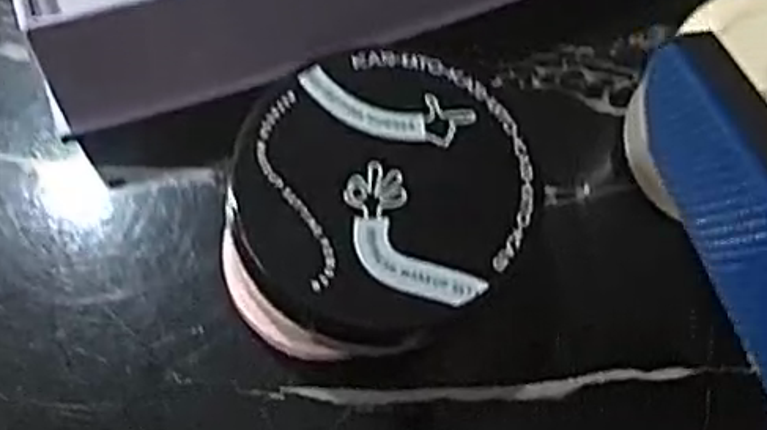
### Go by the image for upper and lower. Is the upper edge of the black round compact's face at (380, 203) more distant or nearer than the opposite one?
more distant

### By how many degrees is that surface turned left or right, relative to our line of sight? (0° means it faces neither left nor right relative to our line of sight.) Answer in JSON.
{"direction": "right", "degrees": 10}

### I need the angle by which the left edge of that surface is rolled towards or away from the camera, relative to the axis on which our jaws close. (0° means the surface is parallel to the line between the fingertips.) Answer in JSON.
{"direction": "towards", "degrees": 4}

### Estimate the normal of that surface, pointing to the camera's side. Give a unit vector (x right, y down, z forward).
[0.16, -0.32, -0.93]

